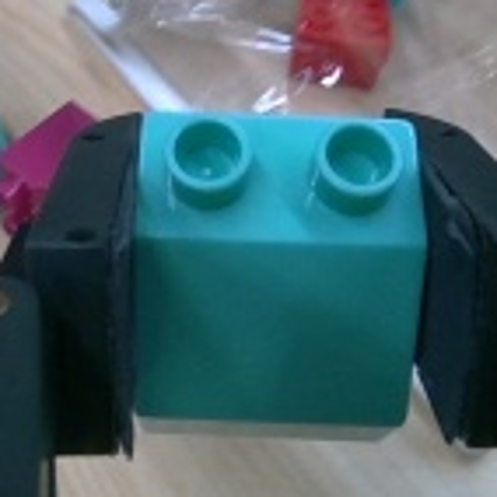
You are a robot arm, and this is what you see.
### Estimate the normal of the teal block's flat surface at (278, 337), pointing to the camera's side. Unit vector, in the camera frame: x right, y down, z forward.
[-0.03, 0.40, -0.92]

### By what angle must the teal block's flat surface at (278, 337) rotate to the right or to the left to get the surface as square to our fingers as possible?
Turn it to the right by 5 degrees

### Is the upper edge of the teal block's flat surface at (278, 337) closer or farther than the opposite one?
Closer

